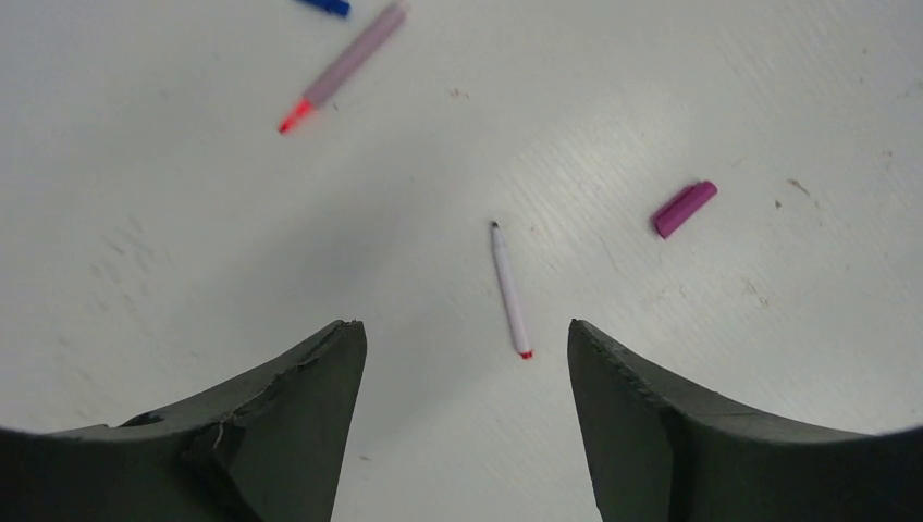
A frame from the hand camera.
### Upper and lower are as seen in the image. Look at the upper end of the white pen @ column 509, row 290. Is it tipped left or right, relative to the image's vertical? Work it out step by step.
Ends: upper column 493, row 222; lower column 525, row 359
Result: left

